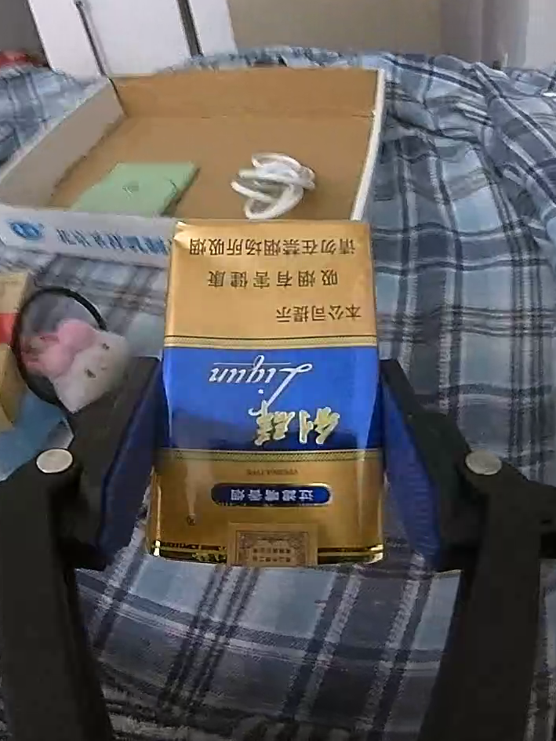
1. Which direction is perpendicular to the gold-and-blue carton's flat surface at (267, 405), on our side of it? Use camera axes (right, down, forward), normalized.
(-0.02, -0.06, -1.00)
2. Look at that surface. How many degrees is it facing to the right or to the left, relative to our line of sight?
2 degrees to the left.
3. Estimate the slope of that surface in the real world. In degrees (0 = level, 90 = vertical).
30 degrees.
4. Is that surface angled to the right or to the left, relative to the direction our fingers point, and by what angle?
4 degrees to the left.
